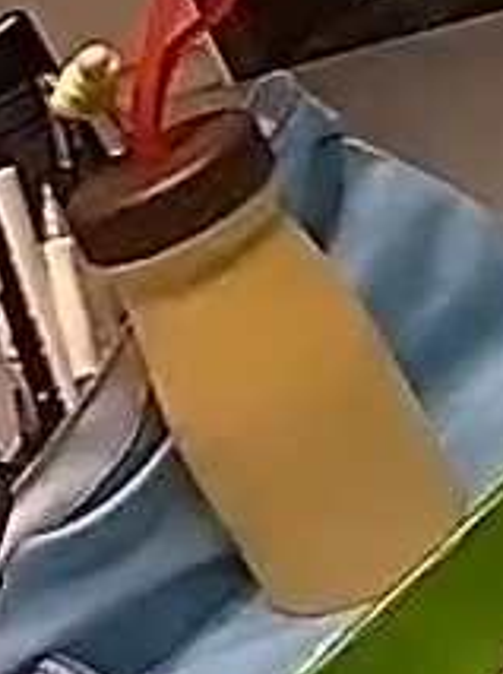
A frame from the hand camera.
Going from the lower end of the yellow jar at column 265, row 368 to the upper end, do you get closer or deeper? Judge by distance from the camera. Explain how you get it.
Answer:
Ends: upper column 158, row 137; lower column 376, row 597
Axis, lower to upper (right, down, forward): [-0.41, -0.87, -0.28]
Result: Closer.
